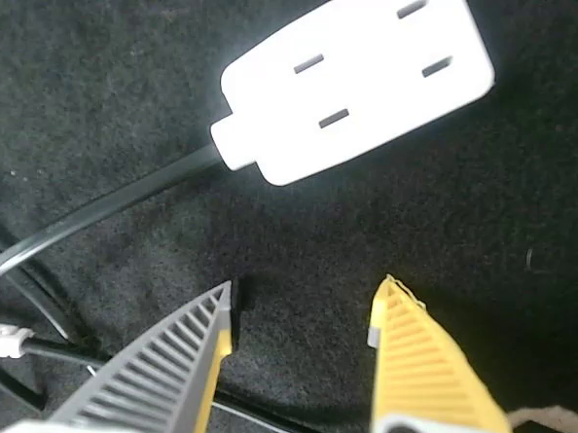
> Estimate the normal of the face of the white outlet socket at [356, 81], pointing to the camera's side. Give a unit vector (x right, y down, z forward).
x=-0.08, y=0.23, z=-0.97
